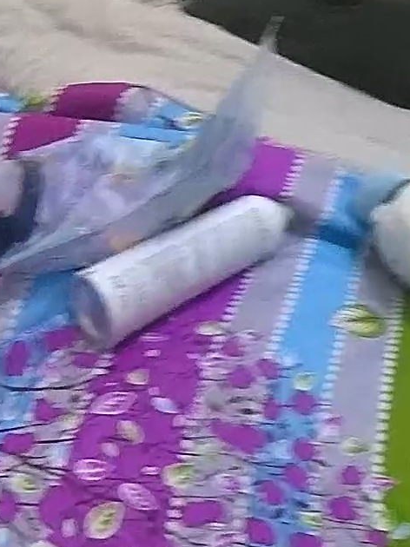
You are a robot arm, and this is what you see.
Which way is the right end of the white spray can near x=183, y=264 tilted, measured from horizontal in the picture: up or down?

up

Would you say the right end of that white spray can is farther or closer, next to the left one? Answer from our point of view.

farther

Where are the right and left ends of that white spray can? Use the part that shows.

x=292, y=210 and x=79, y=324

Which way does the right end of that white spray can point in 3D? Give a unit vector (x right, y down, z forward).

[0.71, -0.36, 0.61]

